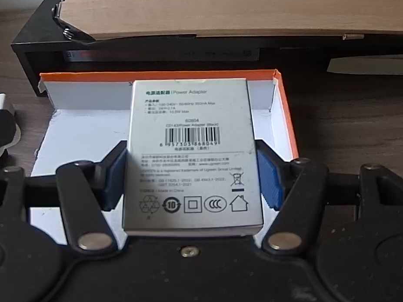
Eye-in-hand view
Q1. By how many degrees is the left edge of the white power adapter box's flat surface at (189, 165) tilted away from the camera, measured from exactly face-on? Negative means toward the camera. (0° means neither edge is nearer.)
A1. 1

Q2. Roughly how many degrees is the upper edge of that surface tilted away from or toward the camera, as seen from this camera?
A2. away by 22°

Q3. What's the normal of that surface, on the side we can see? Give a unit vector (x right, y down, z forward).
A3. x=0.01, y=-0.41, z=-0.91

